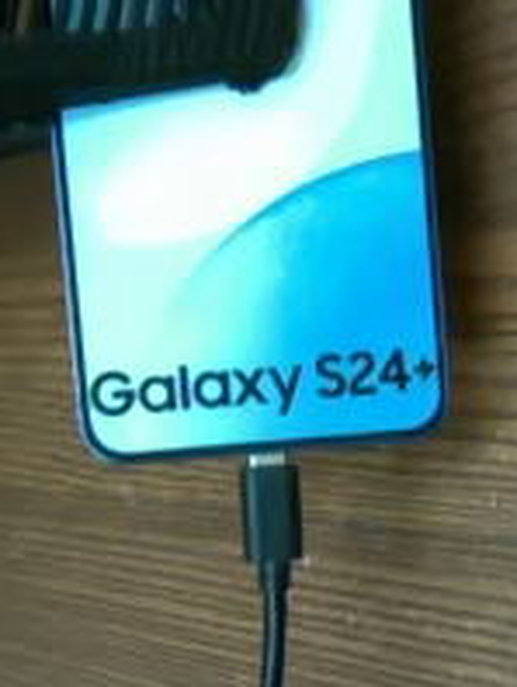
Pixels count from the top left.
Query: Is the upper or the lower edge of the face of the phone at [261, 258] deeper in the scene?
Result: The upper edge
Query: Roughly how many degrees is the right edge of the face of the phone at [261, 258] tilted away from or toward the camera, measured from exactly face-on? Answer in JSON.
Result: {"direction": "away", "degrees": 6}
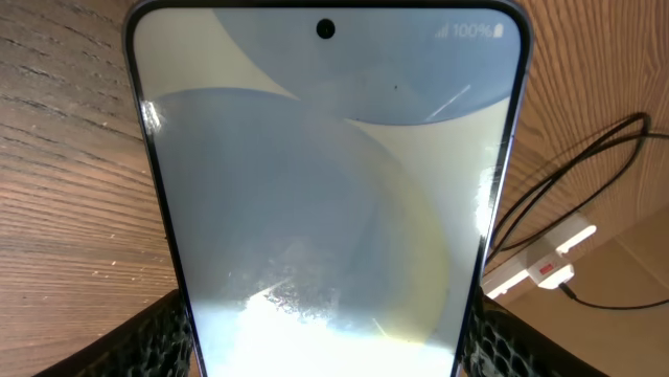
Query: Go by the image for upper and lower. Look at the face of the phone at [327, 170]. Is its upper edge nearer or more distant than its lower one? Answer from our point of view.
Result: Nearer
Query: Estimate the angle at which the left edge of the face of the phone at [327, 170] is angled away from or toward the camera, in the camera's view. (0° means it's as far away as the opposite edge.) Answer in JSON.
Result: {"direction": "away", "degrees": 3}
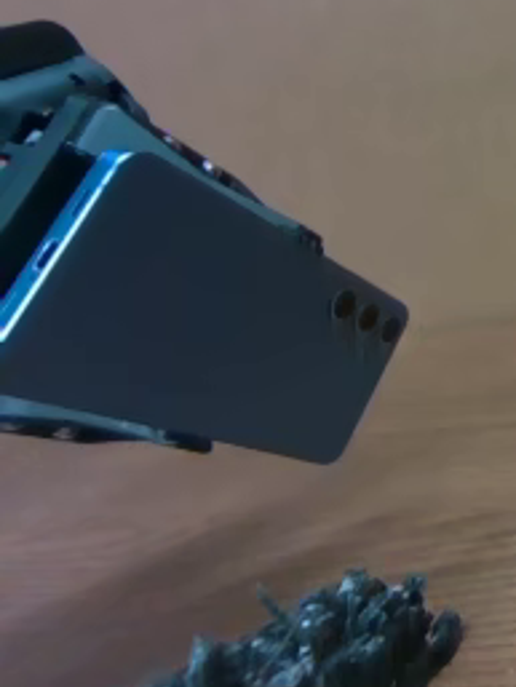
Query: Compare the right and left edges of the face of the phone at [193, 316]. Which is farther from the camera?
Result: The right edge
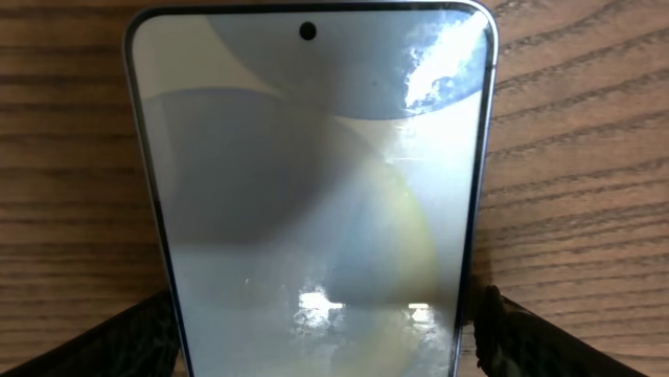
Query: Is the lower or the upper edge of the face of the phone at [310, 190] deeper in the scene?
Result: The lower edge
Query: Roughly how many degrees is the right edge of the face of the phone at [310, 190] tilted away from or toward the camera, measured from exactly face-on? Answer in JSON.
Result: {"direction": "toward", "degrees": 4}
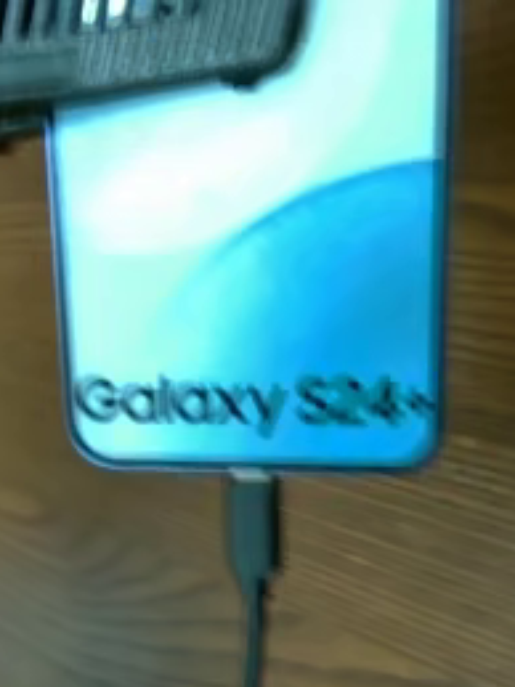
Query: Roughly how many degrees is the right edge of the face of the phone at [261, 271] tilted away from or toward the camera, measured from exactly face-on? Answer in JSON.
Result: {"direction": "toward", "degrees": 11}
